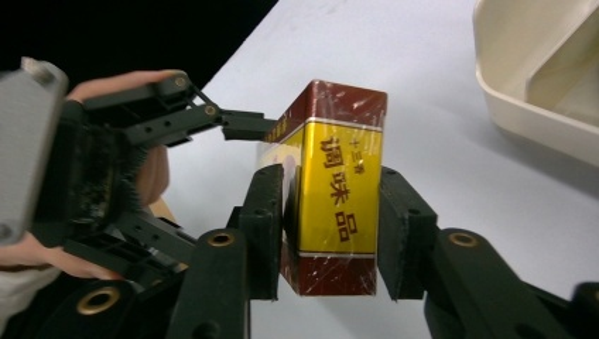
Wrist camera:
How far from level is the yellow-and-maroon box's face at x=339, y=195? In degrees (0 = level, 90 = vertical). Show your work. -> Normal (right, down, forward): x=0.18, y=-0.05, z=-0.98
Up: x=-0.50, y=-0.42, z=-0.76
Result: 47 deg
